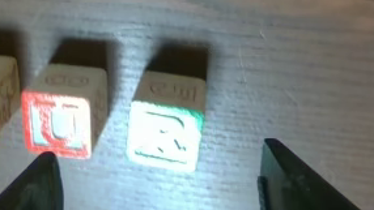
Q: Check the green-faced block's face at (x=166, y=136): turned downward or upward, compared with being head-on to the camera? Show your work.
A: Normal (right, down, forward): [-0.07, 0.46, -0.89]
Result: Down
